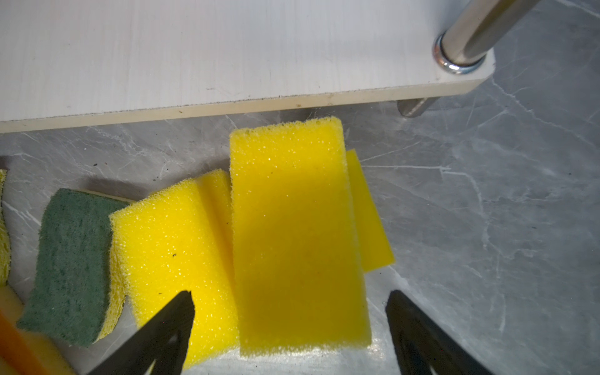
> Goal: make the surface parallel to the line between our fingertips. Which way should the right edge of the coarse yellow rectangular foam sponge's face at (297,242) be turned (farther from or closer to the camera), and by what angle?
Turn it farther from the camera by 3°.
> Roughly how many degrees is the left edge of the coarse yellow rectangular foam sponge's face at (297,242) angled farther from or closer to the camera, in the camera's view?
Farther by 1°.
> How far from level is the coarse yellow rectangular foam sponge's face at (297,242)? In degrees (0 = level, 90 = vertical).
2°.
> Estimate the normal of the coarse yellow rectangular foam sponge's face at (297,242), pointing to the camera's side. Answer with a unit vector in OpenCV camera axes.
[-0.01, -0.11, -0.99]
